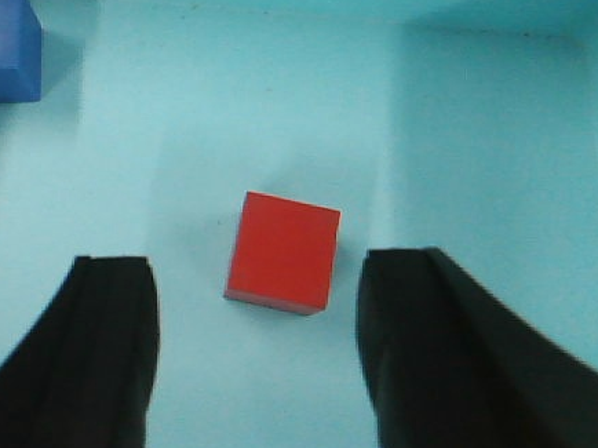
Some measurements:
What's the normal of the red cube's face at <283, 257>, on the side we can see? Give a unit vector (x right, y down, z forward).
x=0.15, y=-0.17, z=-0.97

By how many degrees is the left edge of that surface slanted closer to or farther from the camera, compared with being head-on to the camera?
closer by 8 degrees

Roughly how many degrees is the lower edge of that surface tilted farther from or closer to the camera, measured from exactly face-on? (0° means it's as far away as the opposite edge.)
closer by 7 degrees

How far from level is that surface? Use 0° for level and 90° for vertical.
1 degree

